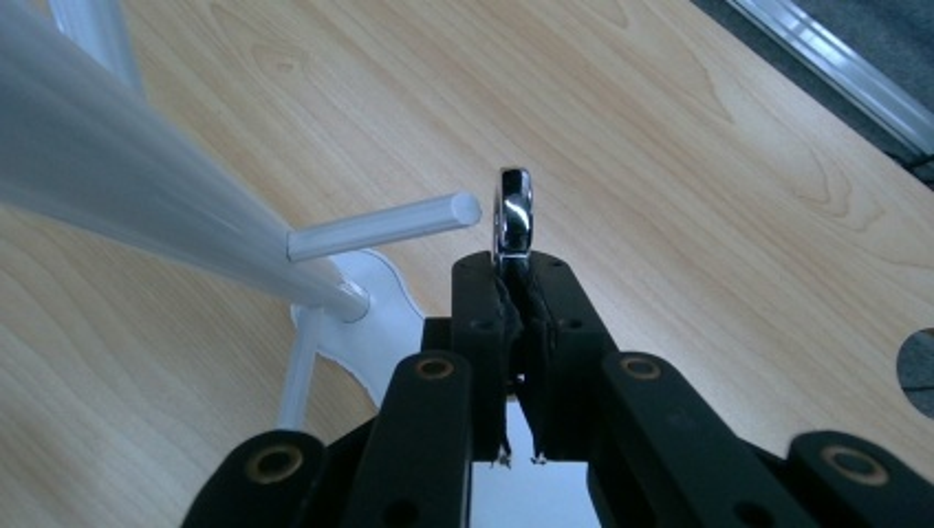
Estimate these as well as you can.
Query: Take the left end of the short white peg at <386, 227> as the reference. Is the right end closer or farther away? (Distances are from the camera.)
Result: closer
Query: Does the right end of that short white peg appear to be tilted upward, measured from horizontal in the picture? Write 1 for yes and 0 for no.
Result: 1
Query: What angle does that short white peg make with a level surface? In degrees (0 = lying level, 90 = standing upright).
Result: 32 degrees
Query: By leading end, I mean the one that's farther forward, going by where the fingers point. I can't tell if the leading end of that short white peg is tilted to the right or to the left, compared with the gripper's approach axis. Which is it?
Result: left
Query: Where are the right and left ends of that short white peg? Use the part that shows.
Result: <479, 207> and <287, 249>
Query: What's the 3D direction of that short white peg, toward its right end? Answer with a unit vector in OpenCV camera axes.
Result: [0.86, -0.13, -0.48]
